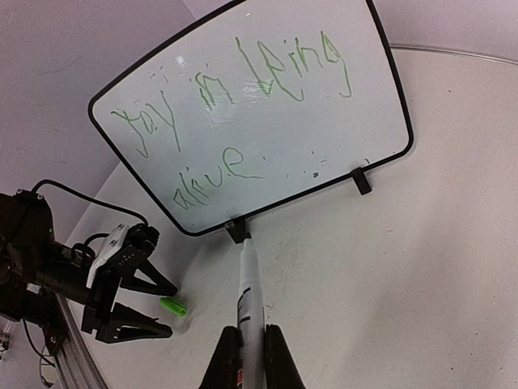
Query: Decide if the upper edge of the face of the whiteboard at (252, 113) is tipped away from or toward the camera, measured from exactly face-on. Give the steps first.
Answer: Normal (right, down, forward): (-0.03, 0.59, -0.80)
Result: toward the camera
